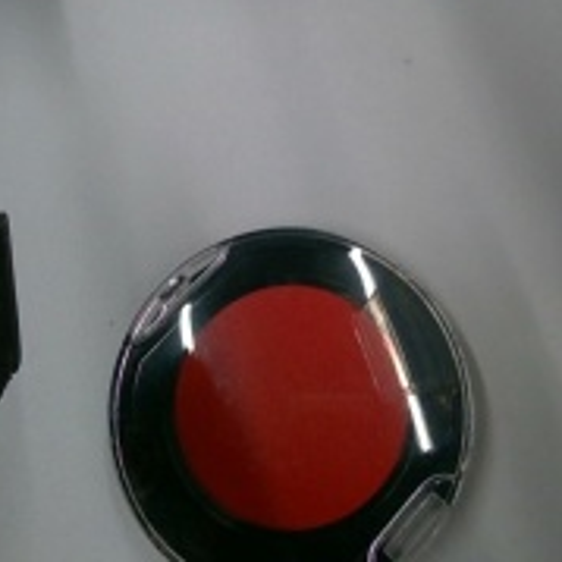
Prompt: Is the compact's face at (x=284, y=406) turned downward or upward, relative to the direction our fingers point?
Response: Upward

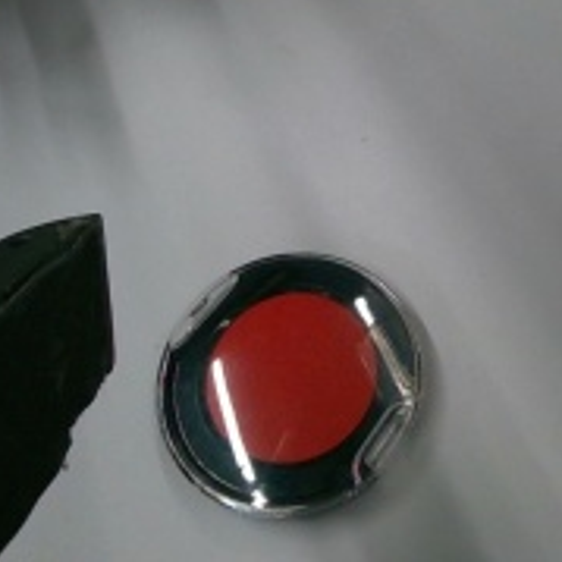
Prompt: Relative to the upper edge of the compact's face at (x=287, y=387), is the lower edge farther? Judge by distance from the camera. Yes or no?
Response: No

